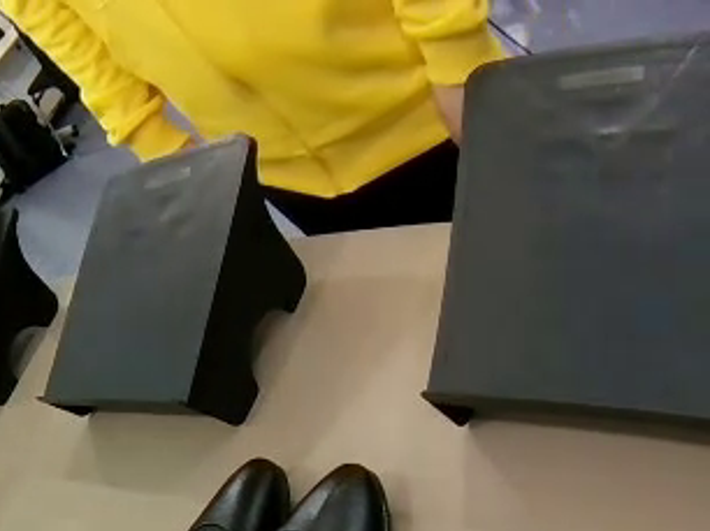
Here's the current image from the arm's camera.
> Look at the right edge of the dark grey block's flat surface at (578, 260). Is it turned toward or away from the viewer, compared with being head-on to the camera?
toward the viewer
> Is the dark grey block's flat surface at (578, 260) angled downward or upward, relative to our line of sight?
upward
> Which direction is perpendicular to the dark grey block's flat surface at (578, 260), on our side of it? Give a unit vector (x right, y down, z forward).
(-0.61, -0.41, -0.67)
